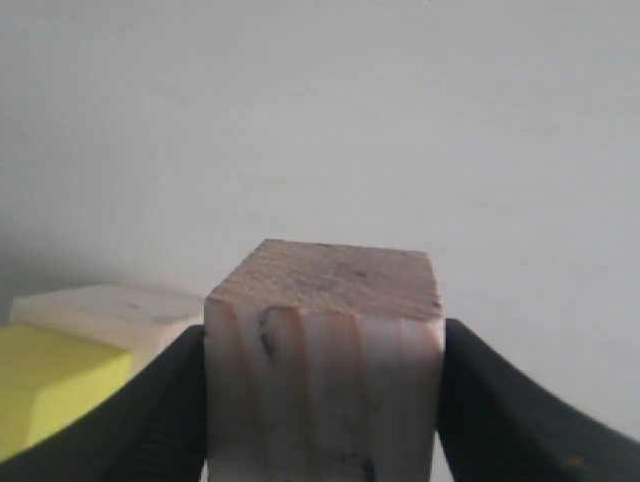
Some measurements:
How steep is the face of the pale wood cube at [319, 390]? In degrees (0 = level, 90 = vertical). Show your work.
Normal (right, down, forward): x=-0.15, y=0.27, z=-0.95
Up: x=-0.18, y=0.02, z=-0.98
Result: 14 deg
